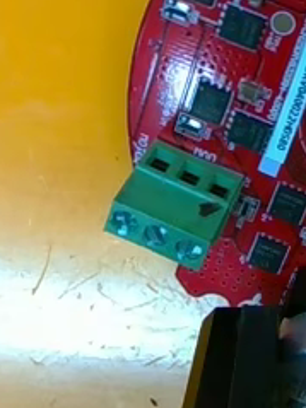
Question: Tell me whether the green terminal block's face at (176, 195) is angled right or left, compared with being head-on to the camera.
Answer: right

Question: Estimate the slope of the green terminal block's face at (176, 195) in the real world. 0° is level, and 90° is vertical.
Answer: 58°

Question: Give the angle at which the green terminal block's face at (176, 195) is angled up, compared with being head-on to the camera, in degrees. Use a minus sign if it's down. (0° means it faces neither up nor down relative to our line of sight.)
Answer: 28

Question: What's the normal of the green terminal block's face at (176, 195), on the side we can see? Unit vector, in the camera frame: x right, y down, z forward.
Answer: (0.11, -0.45, -0.88)

